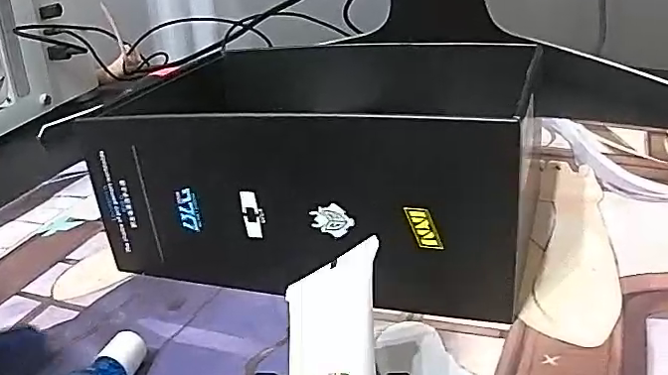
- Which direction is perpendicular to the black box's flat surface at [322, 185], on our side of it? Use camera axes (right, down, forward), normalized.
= x=-0.37, y=0.40, z=-0.84
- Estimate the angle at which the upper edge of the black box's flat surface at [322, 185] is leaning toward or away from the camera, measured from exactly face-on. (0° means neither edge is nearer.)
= toward by 25°
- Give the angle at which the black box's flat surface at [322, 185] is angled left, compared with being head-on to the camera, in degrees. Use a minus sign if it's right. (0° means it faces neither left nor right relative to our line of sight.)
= 25
